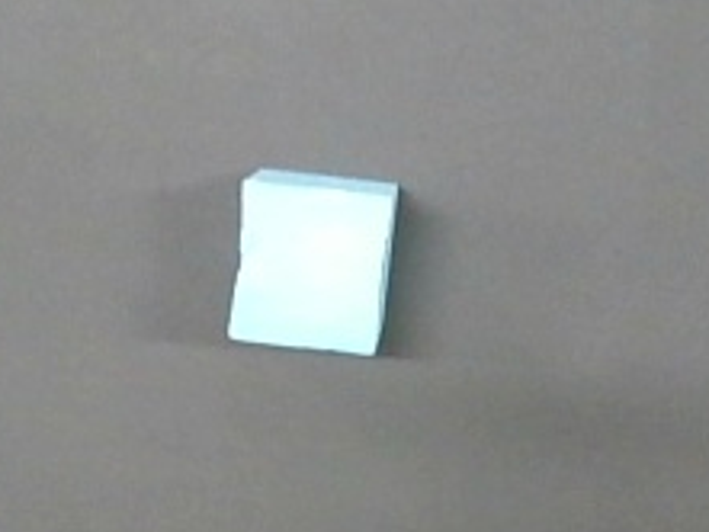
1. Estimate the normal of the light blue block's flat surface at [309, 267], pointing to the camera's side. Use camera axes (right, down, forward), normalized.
[-0.14, -0.07, -0.99]
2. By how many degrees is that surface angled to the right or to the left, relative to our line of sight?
10 degrees to the left
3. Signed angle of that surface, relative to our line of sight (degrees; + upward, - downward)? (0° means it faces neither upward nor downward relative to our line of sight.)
4
